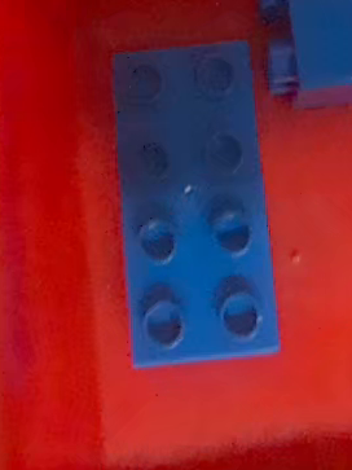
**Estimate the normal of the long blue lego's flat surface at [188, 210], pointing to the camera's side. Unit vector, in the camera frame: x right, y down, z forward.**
[-0.09, 0.01, -1.00]

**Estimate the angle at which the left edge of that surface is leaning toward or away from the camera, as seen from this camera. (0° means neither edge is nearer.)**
4 deg away from the camera

